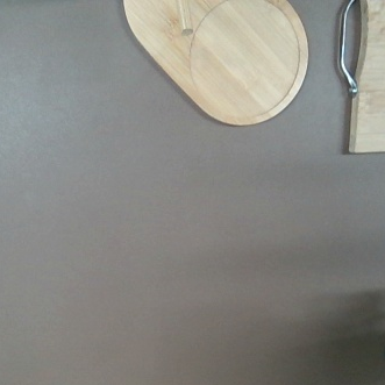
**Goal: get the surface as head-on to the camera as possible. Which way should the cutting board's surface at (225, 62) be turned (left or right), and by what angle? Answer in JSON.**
{"turn": "left", "degrees": 9}

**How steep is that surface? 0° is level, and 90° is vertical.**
2°

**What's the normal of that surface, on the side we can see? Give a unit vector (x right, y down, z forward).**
[0.09, 0.14, -0.99]

